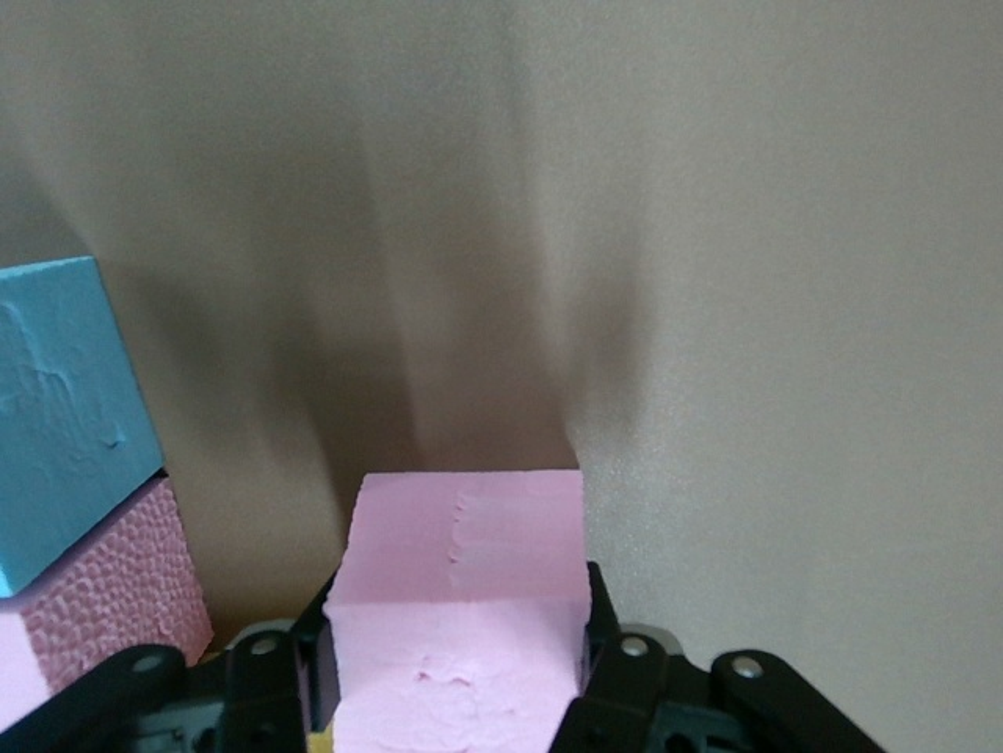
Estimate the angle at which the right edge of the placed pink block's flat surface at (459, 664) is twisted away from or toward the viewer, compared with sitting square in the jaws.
Away by 2°.
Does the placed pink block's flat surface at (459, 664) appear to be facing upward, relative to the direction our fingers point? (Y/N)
N
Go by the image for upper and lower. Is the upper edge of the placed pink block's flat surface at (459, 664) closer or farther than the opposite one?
Closer.
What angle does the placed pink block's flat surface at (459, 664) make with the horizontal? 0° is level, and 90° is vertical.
3°.
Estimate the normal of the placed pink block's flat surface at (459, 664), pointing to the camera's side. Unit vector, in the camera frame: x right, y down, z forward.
(0.03, 0.33, -0.94)
